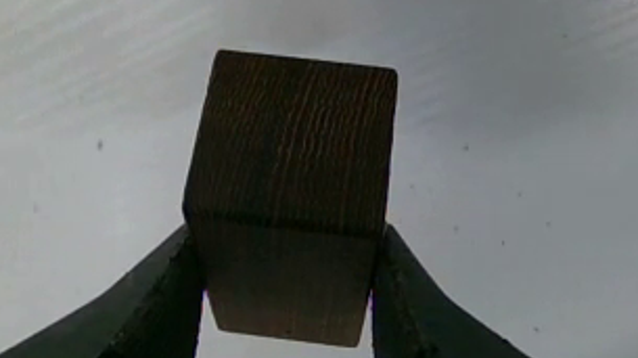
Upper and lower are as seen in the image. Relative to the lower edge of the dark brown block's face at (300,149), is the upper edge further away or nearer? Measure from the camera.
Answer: Further away.
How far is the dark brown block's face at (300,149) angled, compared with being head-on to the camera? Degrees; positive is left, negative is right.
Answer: 1
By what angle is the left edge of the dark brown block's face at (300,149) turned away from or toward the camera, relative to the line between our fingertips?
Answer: 0°.
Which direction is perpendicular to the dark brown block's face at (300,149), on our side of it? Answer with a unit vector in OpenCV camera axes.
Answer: x=0.00, y=-0.46, z=-0.89
